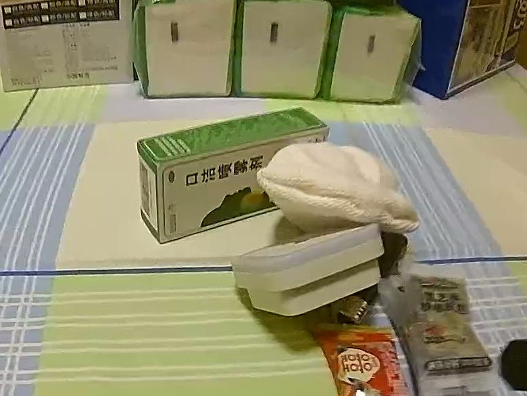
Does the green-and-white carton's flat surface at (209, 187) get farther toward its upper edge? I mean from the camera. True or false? False.
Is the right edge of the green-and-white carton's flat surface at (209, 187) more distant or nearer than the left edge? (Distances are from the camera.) More distant.
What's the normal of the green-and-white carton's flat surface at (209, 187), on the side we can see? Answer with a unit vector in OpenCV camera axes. (0.50, 0.53, -0.68)
